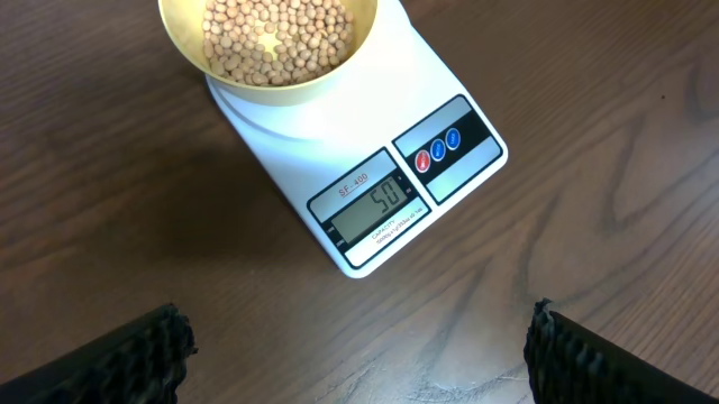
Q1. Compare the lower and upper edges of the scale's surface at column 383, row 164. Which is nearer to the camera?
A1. Lower.

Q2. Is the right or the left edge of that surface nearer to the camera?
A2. Left.

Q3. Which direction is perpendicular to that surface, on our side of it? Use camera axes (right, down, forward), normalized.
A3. [0.20, -0.11, -0.97]

